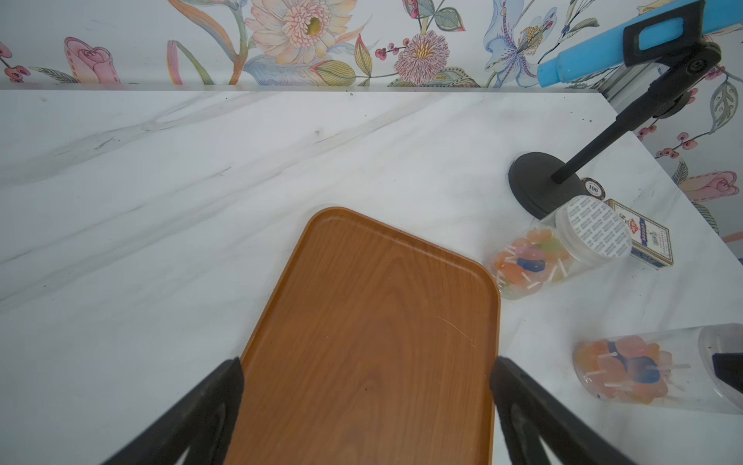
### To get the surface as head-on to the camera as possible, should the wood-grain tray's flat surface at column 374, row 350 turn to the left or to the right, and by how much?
turn it left by 12°

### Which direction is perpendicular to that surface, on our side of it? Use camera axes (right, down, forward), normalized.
x=0.19, y=-0.44, z=-0.88

